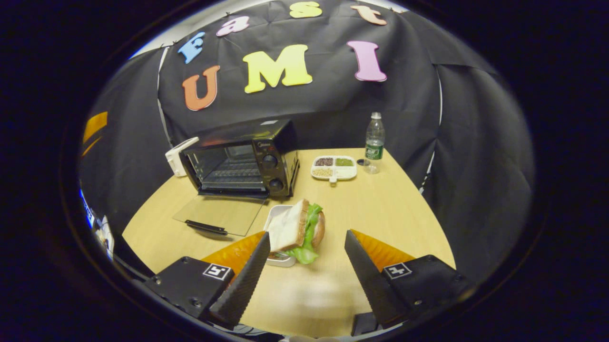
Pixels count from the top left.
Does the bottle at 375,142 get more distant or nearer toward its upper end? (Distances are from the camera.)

Nearer.

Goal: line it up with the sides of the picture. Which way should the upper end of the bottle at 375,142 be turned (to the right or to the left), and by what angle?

Turn it to the left by 4 degrees.

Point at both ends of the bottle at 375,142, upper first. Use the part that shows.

376,112 and 371,173

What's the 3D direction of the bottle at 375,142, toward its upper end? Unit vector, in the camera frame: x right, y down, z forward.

x=-0.07, y=-0.90, z=-0.42

